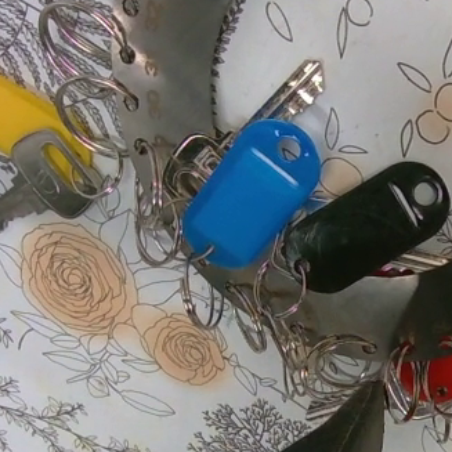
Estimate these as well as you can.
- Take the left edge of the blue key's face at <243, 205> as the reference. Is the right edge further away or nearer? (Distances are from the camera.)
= nearer
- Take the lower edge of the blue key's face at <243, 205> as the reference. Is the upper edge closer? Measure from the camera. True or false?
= true
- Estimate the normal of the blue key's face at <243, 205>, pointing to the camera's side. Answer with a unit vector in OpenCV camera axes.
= [-0.41, 0.34, -0.84]
